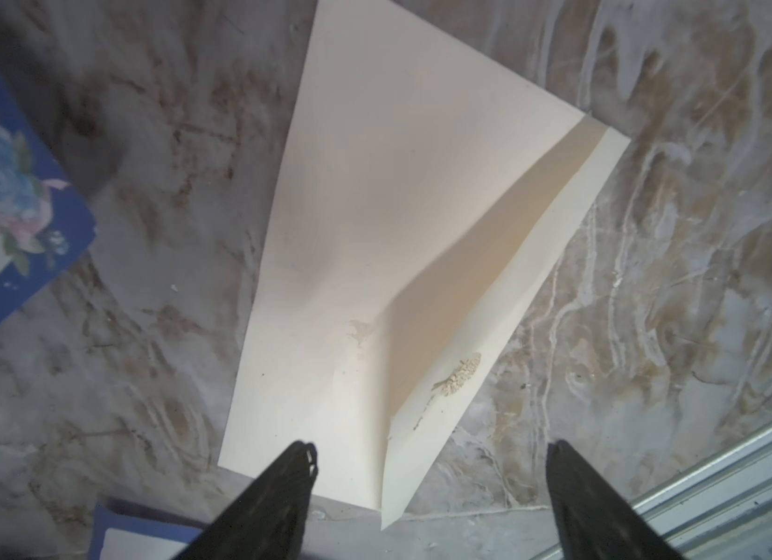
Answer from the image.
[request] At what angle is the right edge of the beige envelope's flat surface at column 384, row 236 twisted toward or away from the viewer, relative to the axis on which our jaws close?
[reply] 1° away
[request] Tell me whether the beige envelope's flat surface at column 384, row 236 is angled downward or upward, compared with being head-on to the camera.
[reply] down
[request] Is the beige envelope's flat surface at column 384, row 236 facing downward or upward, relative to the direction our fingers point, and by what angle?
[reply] 2° up
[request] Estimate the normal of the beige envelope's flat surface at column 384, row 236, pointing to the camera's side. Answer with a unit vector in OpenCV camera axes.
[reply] x=-0.12, y=0.43, z=-0.90
